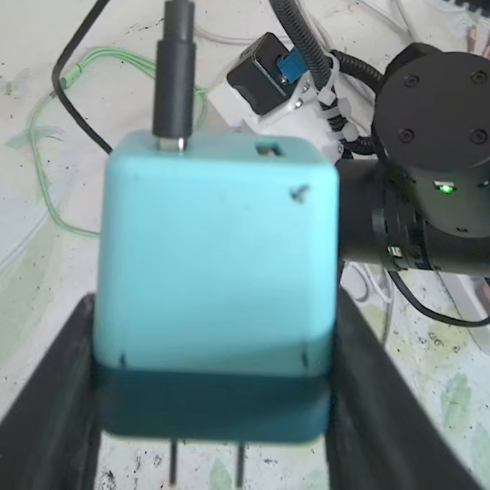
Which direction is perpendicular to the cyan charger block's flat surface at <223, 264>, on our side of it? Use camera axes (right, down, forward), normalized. [0.05, 0.36, -0.93]
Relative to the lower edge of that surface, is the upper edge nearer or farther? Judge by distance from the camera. nearer
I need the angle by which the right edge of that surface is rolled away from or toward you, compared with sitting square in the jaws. toward by 1 degree
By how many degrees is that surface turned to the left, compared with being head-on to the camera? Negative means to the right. -1
